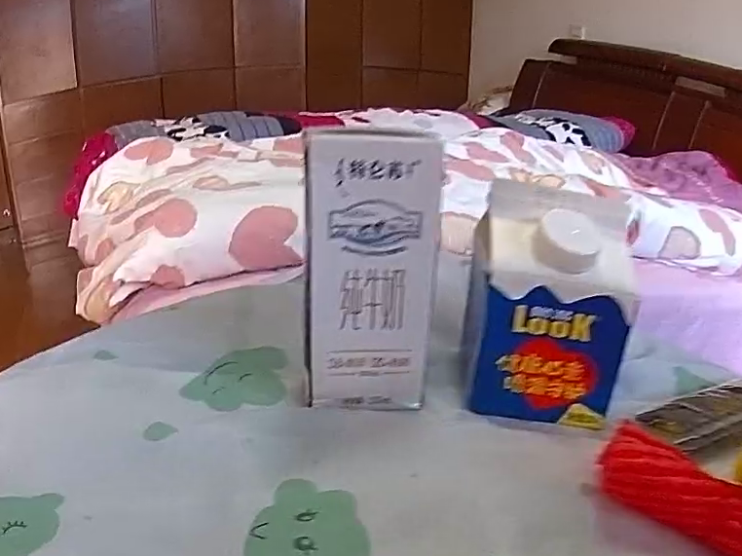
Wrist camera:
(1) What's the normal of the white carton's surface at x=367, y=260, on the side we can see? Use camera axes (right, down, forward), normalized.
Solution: (0.12, 0.34, -0.93)
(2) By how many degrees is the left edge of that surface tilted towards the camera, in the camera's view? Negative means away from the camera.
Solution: 7
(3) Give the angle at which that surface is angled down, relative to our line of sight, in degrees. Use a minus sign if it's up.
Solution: 18
